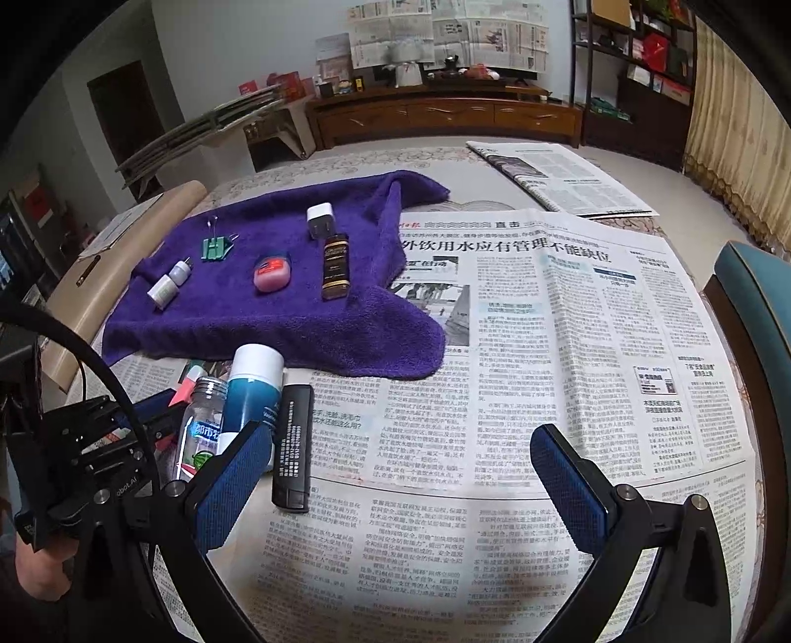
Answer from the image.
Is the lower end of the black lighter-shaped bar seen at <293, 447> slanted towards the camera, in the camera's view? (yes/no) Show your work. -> Ends: lower <290, 512>; upper <298, 383>
Axis, upper to lower (right, down, forward): [0.06, 0.76, -0.64]
Result: yes
